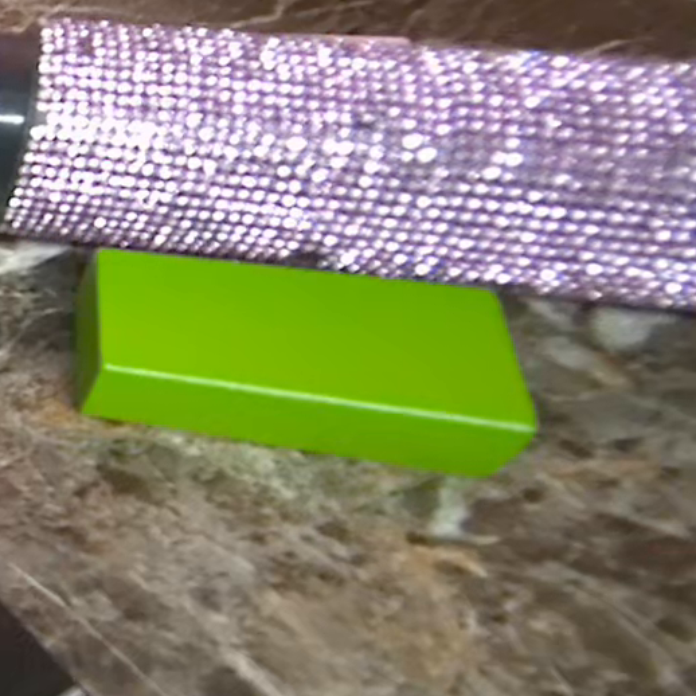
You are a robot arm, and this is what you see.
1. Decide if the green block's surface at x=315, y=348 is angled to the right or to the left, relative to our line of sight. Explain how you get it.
Normal (right, down, forward): x=0.38, y=-0.58, z=-0.72
Result: To the right.
